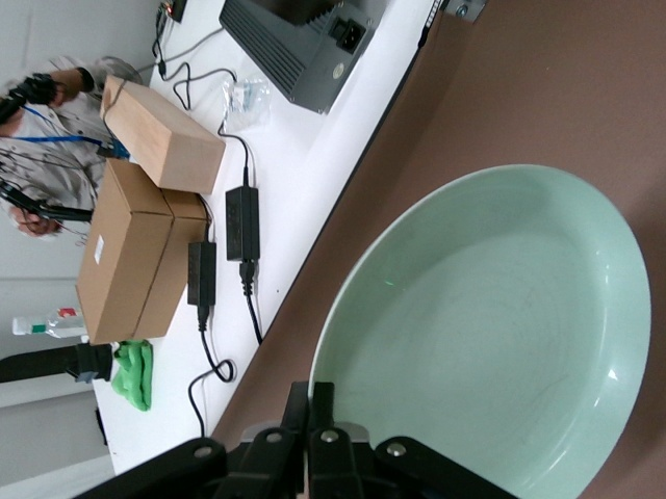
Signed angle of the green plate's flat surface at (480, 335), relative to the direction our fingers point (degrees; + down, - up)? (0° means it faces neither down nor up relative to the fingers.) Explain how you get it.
Normal (right, down, forward): (0.28, 0.19, -0.94)
Fingers: (0.01, -0.08, 1.00)
Result: 7
